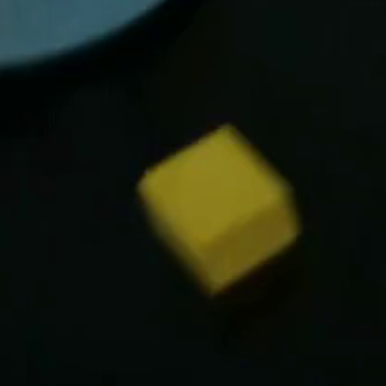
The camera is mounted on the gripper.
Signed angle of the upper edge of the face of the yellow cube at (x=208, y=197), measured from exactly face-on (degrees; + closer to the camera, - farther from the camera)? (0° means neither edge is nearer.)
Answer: -34
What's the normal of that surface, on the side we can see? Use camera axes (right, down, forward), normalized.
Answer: x=-0.16, y=-0.55, z=-0.82
